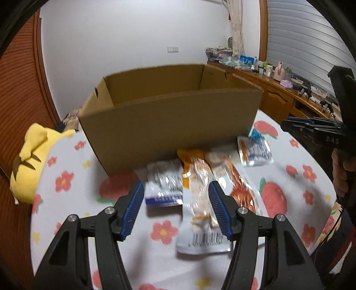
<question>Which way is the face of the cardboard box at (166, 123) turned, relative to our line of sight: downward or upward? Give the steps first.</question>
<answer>Normal (right, down, forward): [0.34, 0.66, -0.67]
Result: Down</answer>
